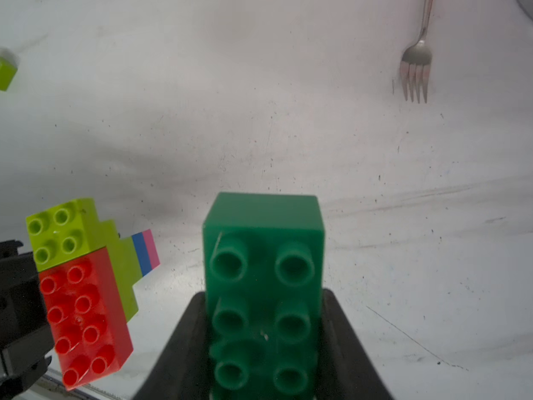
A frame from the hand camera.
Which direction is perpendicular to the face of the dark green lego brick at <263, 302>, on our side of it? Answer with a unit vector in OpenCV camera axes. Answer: [-0.02, 0.33, -0.94]
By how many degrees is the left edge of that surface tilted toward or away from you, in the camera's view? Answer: 2° away
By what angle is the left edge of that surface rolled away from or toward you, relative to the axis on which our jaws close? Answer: 2° away
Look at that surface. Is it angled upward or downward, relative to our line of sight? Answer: down
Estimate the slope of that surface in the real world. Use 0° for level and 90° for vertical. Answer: 15°
